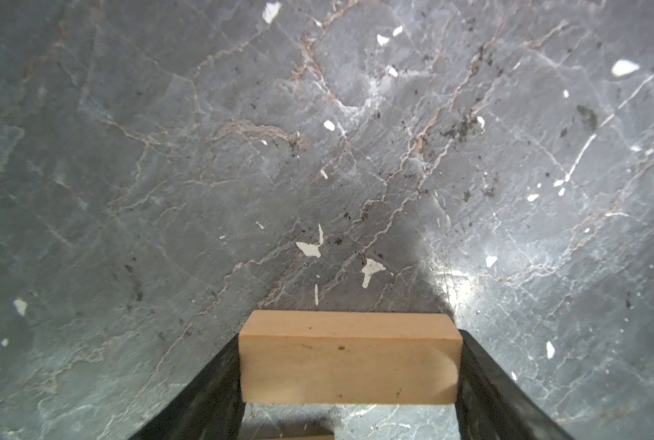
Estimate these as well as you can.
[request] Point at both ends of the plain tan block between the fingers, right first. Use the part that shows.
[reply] column 466, row 365 and column 234, row 358
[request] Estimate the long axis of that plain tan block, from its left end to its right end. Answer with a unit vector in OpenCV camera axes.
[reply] x=1.00, y=0.04, z=-0.08
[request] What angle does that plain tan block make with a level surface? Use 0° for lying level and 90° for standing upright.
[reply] 1 deg.
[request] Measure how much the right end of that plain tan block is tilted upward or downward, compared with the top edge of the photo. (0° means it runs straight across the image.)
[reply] 2 deg downward.
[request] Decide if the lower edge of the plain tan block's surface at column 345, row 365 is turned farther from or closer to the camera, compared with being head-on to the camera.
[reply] Farther from the camera.
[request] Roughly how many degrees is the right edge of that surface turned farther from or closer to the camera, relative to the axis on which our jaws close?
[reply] 0 deg.
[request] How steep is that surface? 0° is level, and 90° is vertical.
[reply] 1 deg.
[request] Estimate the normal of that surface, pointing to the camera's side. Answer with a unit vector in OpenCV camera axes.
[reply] x=-0.09, y=0.19, z=-0.98
